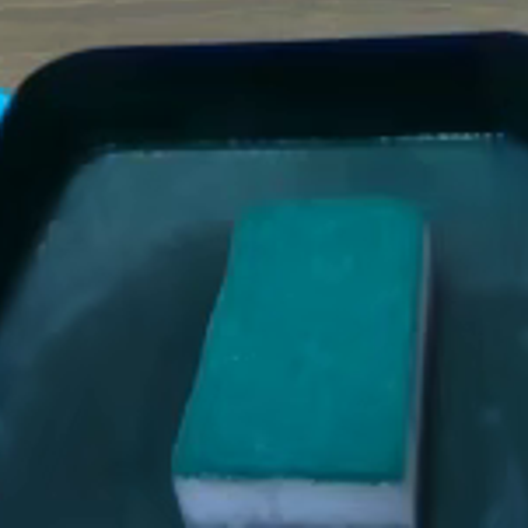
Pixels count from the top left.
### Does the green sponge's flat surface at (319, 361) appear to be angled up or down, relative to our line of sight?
up

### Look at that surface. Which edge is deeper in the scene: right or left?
the left edge

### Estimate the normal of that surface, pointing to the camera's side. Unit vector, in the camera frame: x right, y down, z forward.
[-0.17, -0.71, -0.68]

